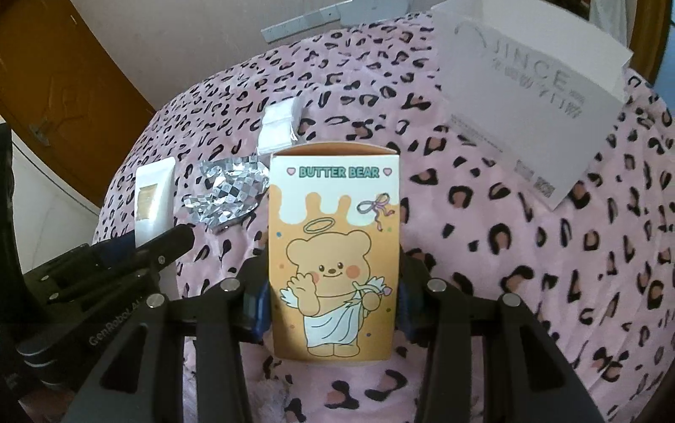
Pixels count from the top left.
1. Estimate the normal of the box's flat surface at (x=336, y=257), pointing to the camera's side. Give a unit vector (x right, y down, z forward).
(-0.04, -0.01, -1.00)
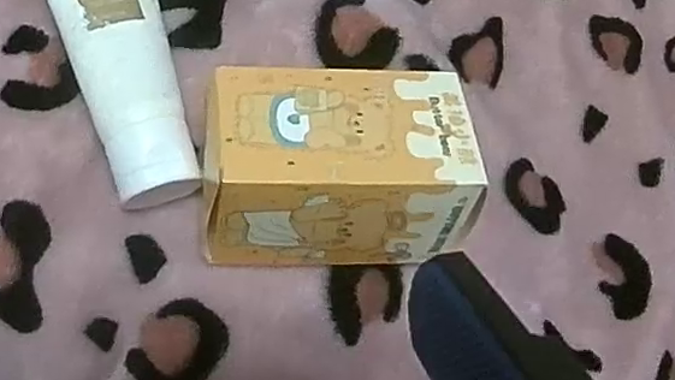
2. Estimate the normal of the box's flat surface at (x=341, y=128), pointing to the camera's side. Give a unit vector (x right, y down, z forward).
(0.19, -0.56, -0.80)
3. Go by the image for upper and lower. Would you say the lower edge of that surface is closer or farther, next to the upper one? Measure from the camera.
Closer
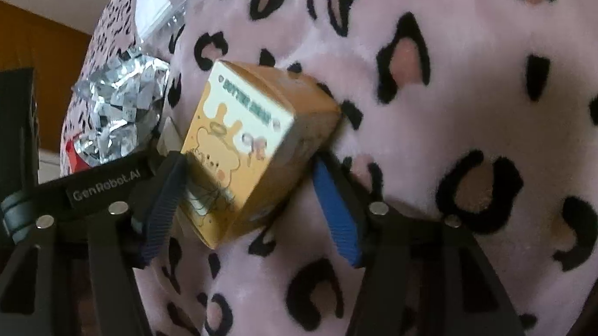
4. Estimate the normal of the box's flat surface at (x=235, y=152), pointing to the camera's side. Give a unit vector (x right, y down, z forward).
(-0.50, 0.18, -0.85)
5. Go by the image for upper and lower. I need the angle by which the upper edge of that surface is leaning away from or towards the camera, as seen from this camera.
Towards by 9°
